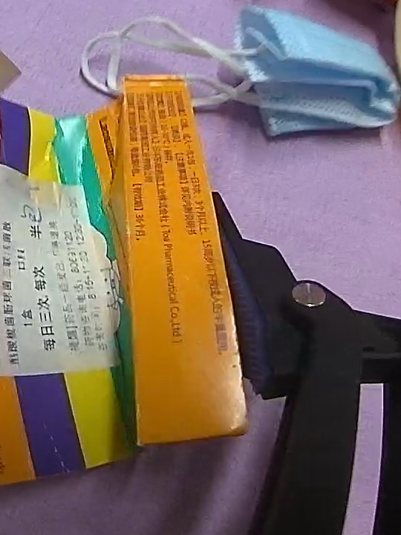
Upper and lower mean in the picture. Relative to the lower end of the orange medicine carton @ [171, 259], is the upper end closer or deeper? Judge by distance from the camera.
Deeper
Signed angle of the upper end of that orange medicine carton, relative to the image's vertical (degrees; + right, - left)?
-7
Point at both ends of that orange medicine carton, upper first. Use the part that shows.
[146, 74] and [188, 441]
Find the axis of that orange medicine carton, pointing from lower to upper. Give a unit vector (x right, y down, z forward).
(-0.15, -0.91, 0.38)
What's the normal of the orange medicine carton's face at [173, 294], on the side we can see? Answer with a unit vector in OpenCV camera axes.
(0.10, -0.39, -0.91)
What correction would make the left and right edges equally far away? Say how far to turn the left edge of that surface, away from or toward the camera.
Turn it away from the camera by 3 deg
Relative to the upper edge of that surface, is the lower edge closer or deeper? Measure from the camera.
Closer
